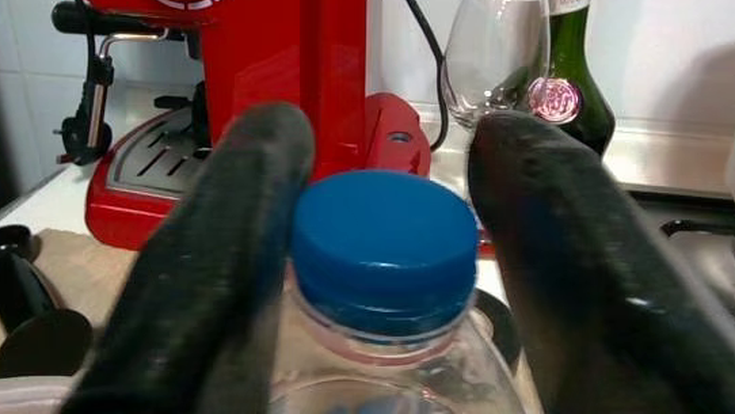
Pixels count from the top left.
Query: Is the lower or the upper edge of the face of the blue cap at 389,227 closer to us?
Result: The lower edge.
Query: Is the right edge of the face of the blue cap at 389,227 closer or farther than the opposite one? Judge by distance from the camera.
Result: Farther.
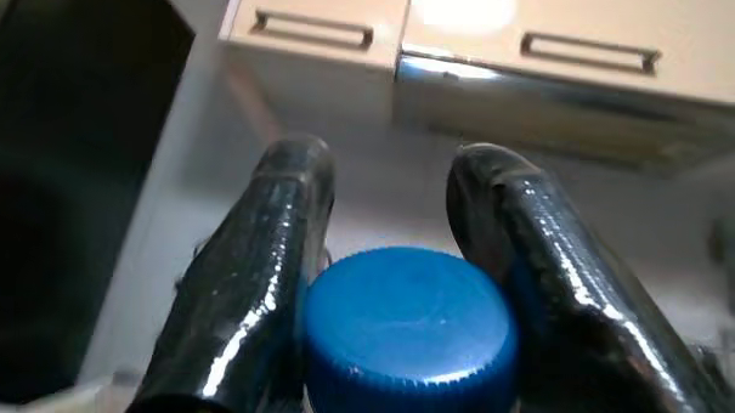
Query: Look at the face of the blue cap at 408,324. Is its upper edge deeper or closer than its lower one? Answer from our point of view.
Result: Deeper.
